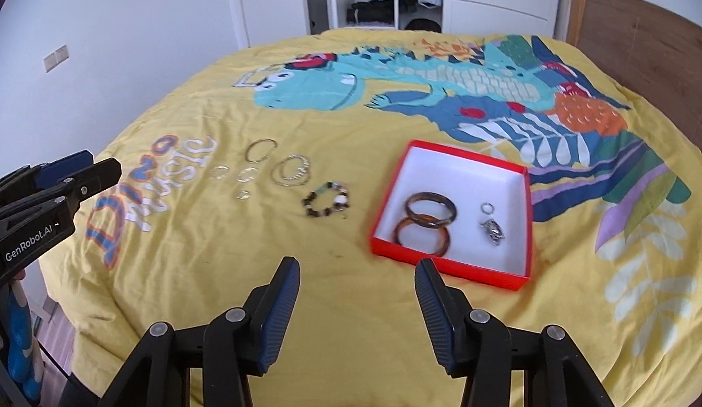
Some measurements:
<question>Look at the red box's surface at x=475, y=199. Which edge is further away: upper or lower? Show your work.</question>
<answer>Normal (right, down, forward): [-0.08, -0.66, -0.75]
Result: the upper edge</answer>
